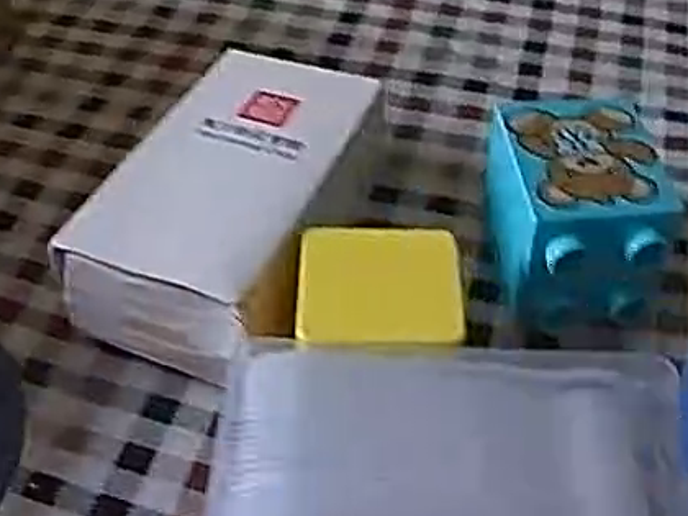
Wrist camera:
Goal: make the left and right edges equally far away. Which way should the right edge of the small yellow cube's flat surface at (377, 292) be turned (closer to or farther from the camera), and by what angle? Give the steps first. Normal (right, down, forward): (0.01, -0.70, -0.72)
Result: turn it 3 degrees closer to the camera
